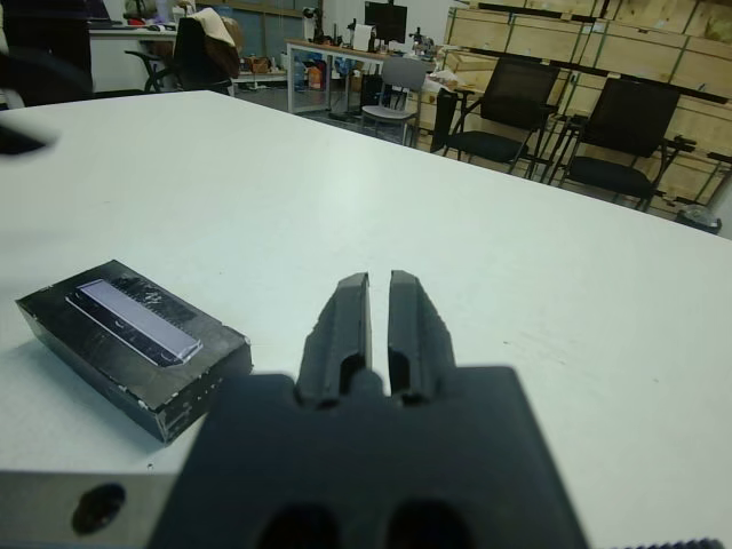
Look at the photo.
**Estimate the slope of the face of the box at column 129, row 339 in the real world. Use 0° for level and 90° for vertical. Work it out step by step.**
Normal (right, down, forward): (0.12, -0.82, -0.57)
Up: (0.11, -0.82, -0.56)
Result: 1 deg.

